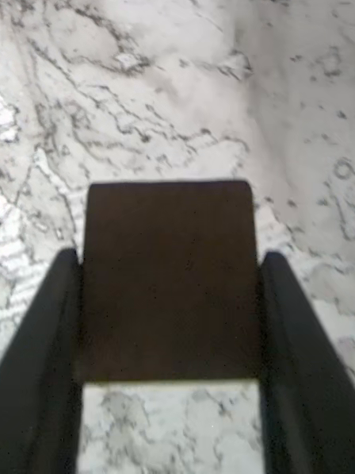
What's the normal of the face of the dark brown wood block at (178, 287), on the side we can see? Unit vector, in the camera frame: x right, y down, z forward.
x=-0.03, y=-0.15, z=-0.99
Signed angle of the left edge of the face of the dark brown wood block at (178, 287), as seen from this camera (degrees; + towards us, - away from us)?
-1
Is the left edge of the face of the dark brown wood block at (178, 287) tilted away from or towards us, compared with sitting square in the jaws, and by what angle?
2 degrees away from us
